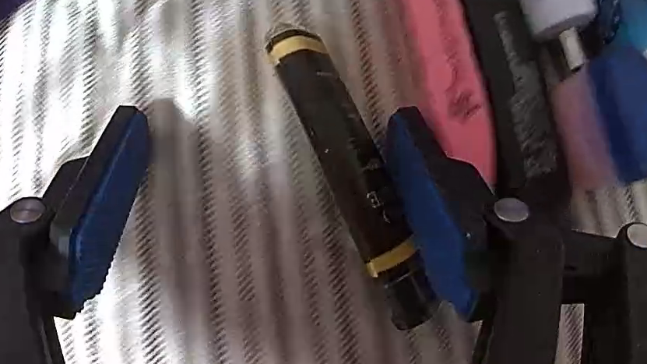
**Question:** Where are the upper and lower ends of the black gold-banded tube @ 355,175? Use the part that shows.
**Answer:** 286,26 and 422,323

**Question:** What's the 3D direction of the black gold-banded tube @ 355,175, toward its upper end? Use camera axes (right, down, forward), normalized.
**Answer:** [-0.39, -0.91, 0.13]

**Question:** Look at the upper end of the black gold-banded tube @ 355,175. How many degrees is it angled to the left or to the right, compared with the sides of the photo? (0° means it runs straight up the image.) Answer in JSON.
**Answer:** {"direction": "left", "degrees": 25}

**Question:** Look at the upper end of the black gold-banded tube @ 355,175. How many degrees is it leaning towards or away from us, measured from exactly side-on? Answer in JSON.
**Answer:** {"direction": "away", "degrees": 8}

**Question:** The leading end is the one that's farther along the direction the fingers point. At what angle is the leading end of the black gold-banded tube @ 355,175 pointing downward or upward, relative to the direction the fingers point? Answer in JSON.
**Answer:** {"direction": "up", "degrees": 41}

